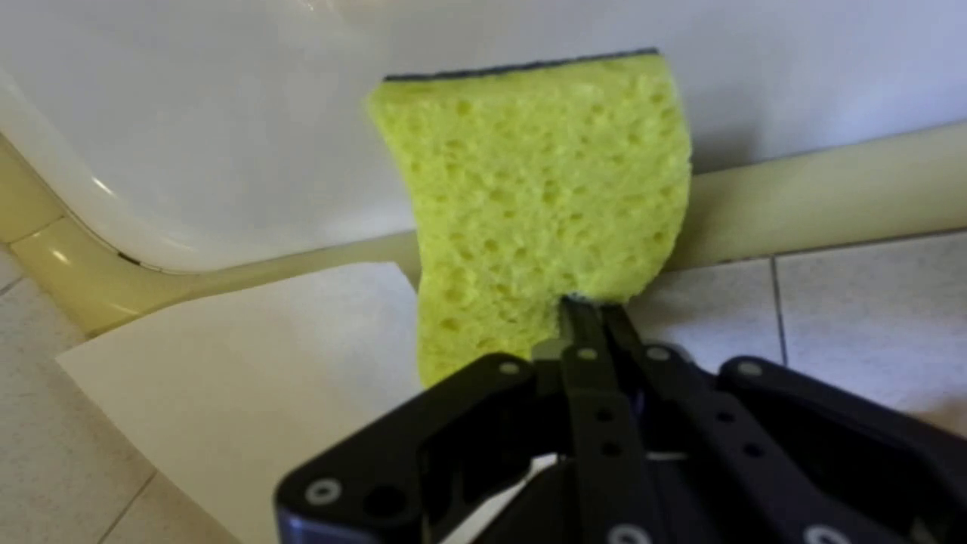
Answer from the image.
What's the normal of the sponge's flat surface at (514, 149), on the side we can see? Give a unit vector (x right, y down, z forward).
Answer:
(-0.01, 0.52, -0.86)
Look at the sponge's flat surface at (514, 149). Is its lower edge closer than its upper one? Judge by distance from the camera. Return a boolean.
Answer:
False
